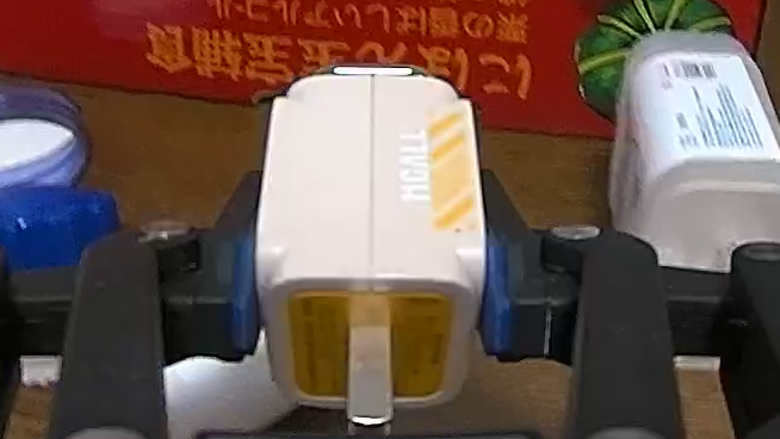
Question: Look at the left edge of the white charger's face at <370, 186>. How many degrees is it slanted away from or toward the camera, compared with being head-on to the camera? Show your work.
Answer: Normal (right, down, forward): (0.06, -0.62, -0.79)
Result: toward by 3°

